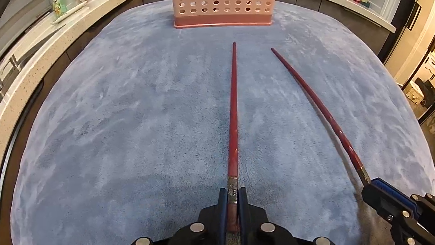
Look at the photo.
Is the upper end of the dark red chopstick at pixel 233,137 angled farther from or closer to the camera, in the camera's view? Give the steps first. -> Ends: upper 234,42; lower 232,232
Axis, lower to upper (right, down, forward): (0.05, -0.80, 0.60)
Result: Farther from the camera
